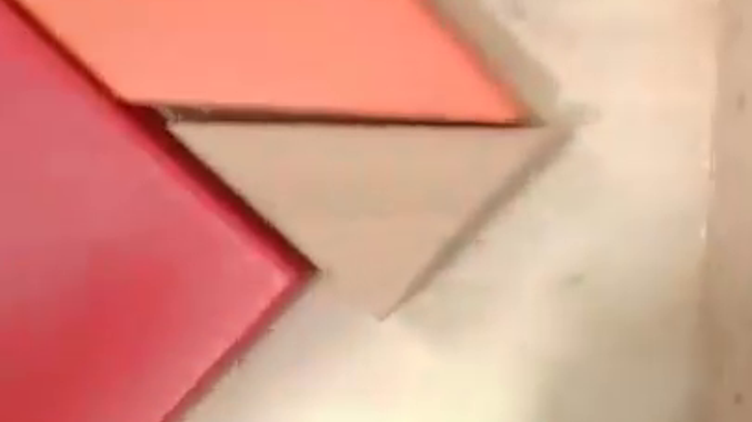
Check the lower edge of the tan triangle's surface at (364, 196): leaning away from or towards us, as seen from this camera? Away.
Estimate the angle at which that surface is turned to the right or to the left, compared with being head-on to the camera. 17° left.
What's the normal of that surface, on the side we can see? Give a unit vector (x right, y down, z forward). (-0.28, 0.21, -0.94)
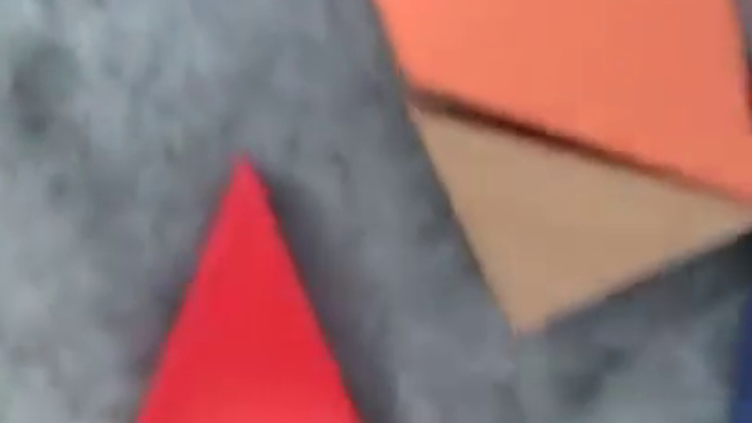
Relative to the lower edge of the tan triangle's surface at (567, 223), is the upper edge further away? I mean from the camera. Nope.
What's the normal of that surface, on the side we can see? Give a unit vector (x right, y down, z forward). (0.16, 0.31, -0.94)
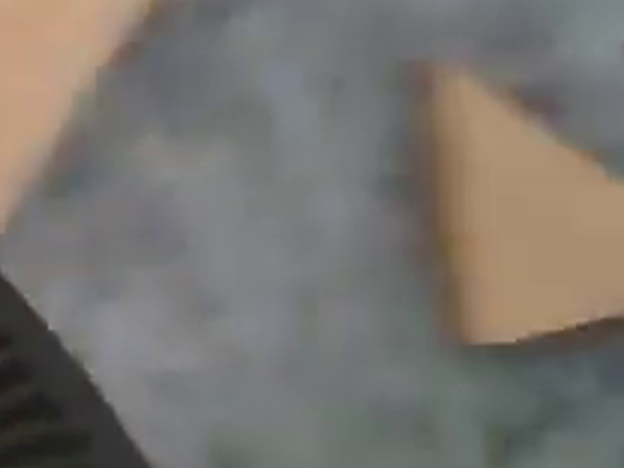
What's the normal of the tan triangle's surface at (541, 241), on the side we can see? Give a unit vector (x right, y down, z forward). (0.38, 0.32, -0.87)
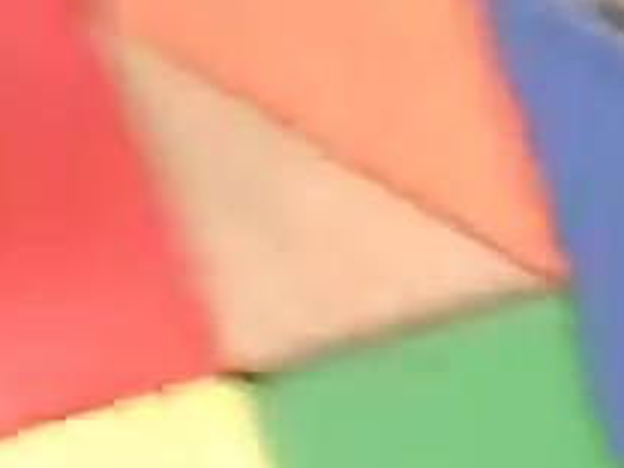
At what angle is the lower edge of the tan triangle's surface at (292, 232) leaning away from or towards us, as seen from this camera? 4° towards.
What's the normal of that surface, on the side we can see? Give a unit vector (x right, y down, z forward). (-0.17, -0.07, -0.98)
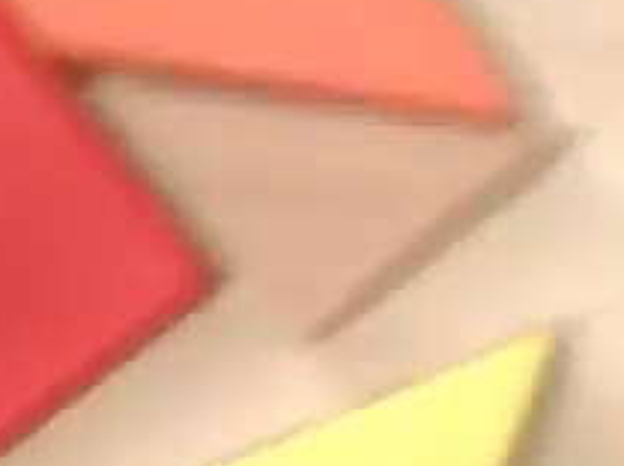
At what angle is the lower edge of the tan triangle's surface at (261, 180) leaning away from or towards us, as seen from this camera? 4° towards.
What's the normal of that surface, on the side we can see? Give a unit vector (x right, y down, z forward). (-0.23, -0.03, -0.97)
